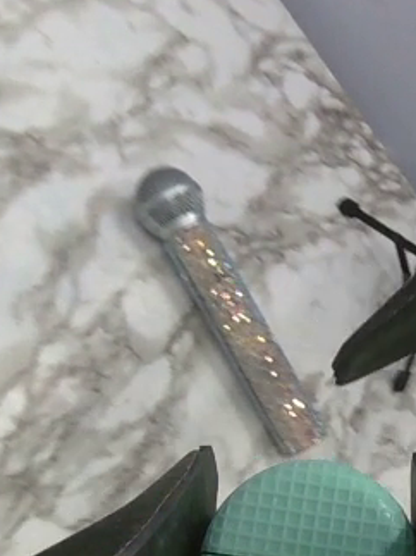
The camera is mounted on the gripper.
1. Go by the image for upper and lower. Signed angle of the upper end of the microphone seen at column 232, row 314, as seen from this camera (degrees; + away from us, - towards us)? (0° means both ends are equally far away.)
3
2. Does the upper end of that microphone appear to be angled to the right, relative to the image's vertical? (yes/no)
No.
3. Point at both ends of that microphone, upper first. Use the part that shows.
column 150, row 171 and column 308, row 447
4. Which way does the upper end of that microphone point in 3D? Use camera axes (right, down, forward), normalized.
(-0.48, -0.87, 0.11)
